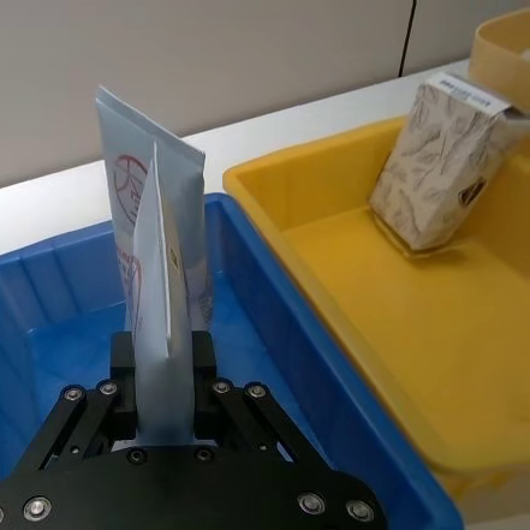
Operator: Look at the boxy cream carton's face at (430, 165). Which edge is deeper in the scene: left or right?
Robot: The left edge
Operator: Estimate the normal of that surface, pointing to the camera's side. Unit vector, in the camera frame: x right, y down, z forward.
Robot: [-0.88, 0.11, -0.45]
